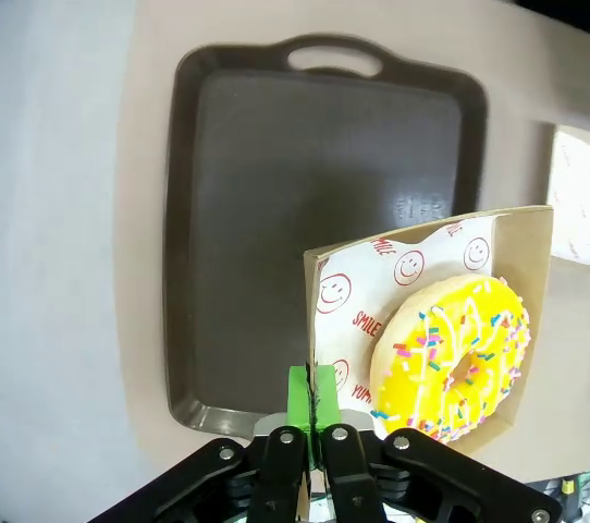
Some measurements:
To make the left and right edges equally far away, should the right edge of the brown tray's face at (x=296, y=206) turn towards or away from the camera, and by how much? Turn it 3° away from the camera
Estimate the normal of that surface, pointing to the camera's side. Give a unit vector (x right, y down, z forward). (-0.05, 0.21, -0.98)
